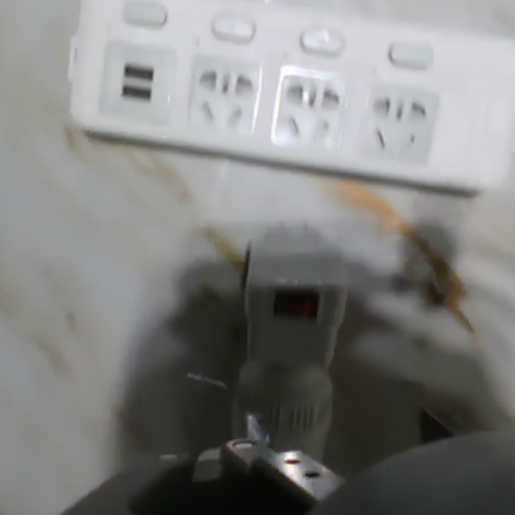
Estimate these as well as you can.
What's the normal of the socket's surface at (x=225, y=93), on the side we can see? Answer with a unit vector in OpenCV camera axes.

[0.04, 0.13, -0.99]

